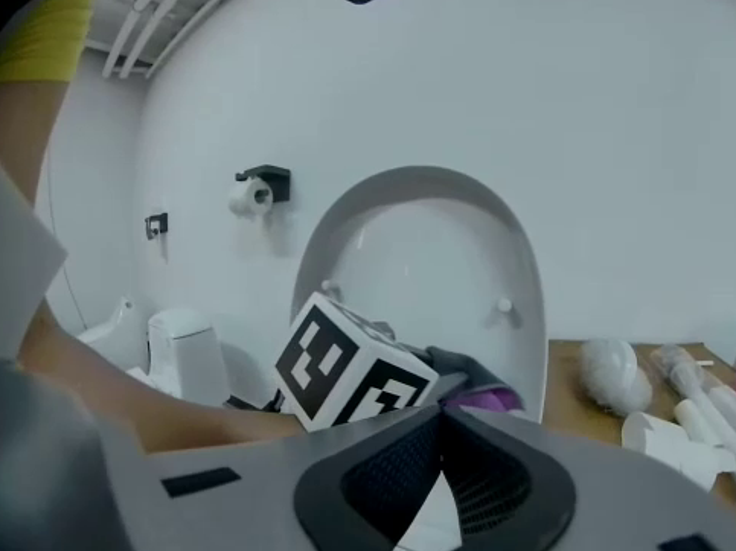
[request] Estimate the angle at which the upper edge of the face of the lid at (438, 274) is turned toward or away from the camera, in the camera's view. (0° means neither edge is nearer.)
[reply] Away from the camera by 2 deg.
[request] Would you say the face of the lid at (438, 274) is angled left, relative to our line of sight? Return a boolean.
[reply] True
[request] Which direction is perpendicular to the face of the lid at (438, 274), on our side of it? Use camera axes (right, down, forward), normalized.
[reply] x=-0.59, y=-0.02, z=-0.81
